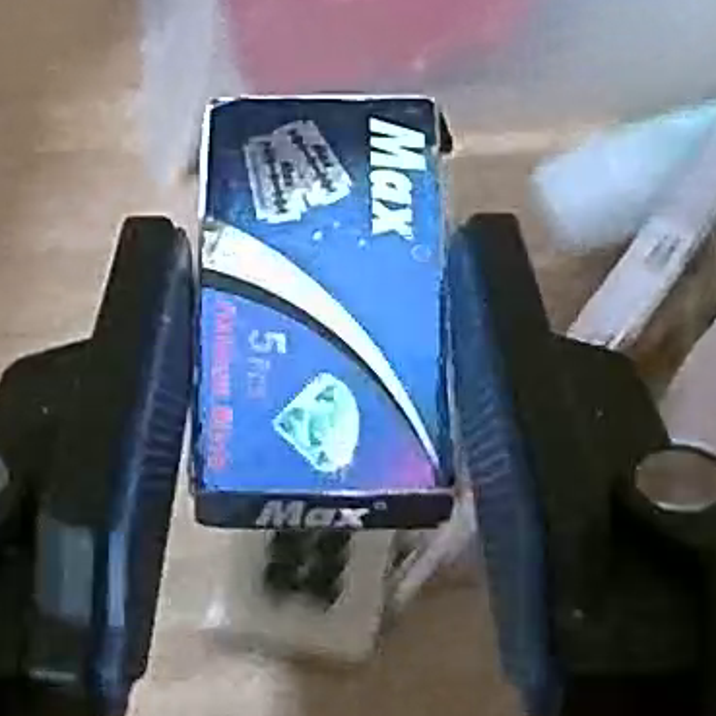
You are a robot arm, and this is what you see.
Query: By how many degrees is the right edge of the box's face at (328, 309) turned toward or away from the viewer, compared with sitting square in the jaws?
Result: toward by 3 deg
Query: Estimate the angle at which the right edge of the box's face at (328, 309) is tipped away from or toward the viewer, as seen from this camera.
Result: toward by 2 deg
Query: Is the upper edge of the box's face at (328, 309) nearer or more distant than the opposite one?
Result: more distant
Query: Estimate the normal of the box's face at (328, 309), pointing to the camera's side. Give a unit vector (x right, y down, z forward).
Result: x=-0.02, y=-0.34, z=-0.94
